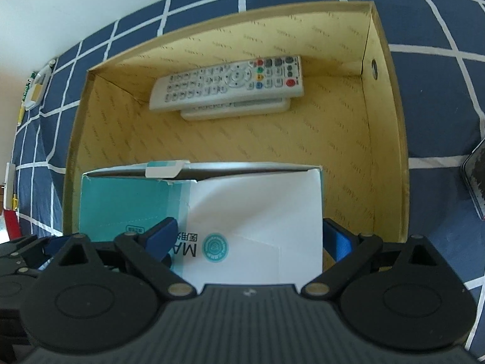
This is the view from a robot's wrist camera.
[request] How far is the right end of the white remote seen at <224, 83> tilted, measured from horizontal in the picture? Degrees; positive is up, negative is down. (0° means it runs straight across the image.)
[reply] 9
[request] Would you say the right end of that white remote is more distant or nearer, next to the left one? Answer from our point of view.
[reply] nearer
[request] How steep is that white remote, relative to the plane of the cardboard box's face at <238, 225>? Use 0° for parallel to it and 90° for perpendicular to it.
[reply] 2°
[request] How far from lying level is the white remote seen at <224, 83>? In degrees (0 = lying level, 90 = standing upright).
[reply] 2°
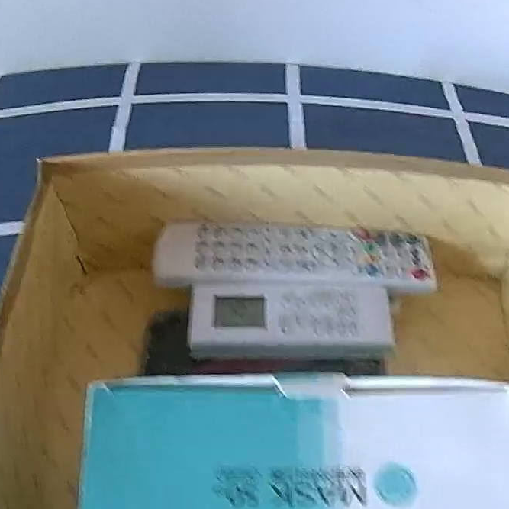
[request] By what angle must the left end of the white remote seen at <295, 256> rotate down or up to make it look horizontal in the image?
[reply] turn it down by 1°
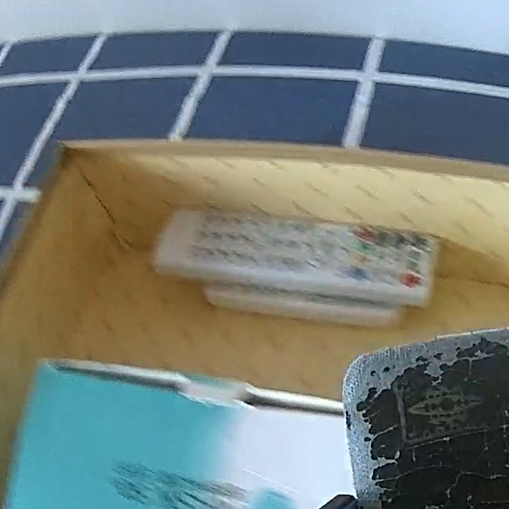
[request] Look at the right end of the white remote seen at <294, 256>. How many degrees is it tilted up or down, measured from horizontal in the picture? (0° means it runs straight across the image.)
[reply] down by 8°
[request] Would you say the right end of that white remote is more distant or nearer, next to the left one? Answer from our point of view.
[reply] nearer
